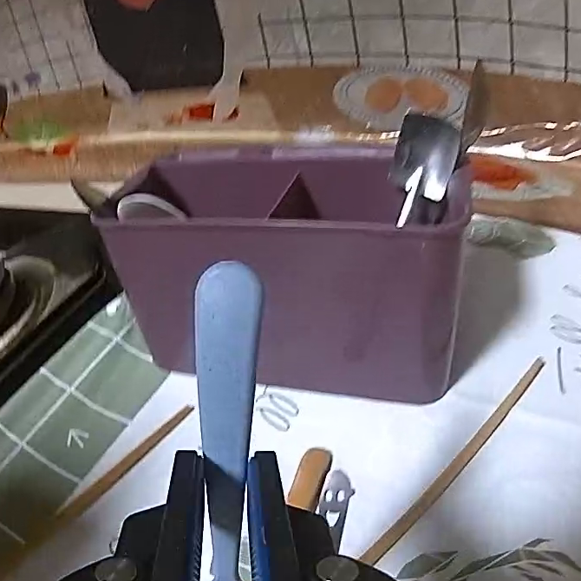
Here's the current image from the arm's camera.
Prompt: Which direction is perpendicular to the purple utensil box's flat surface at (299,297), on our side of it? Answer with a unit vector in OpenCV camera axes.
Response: [-0.29, 0.61, -0.74]

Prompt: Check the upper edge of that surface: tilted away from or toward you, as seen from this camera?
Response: Toward

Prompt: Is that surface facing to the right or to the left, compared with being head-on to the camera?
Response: Left

